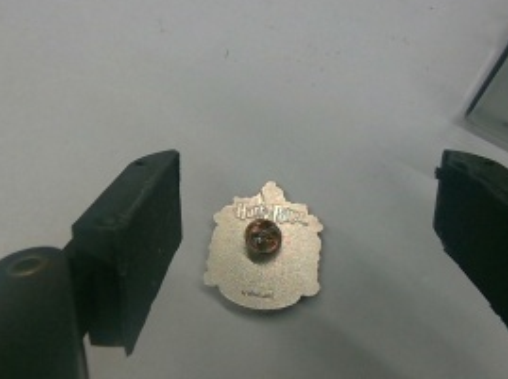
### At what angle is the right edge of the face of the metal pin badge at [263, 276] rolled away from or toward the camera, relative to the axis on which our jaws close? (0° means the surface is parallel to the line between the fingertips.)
toward by 3 degrees

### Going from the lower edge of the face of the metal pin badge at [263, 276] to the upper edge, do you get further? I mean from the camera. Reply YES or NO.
YES

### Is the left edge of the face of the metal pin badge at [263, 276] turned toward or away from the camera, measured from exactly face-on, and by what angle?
away by 4 degrees

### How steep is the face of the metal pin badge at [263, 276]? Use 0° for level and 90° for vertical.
2 degrees

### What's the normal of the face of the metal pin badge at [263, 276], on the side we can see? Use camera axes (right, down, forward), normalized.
(-0.08, -0.45, -0.89)

